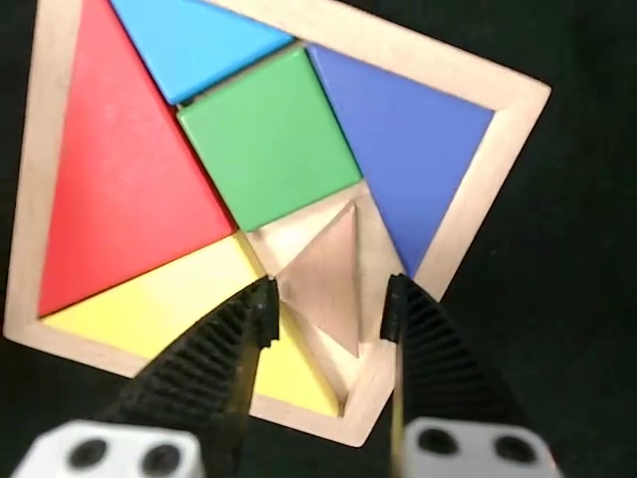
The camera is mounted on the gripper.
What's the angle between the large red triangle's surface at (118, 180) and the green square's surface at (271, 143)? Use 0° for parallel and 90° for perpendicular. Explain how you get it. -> Normal (right, down, forward): x=-0.05, y=0.36, z=-0.93
Other normal: x=-0.03, y=0.35, z=-0.94
Result: 2 deg.
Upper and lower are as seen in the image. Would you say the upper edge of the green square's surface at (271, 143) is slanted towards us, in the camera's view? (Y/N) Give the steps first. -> Normal (right, down, forward): x=-0.03, y=0.35, z=-0.94
Result: Y
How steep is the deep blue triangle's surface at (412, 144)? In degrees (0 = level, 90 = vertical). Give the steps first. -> Normal (right, down, forward): x=-0.02, y=0.36, z=-0.93
Up: x=0.00, y=0.37, z=-0.93
Result: 1 deg.
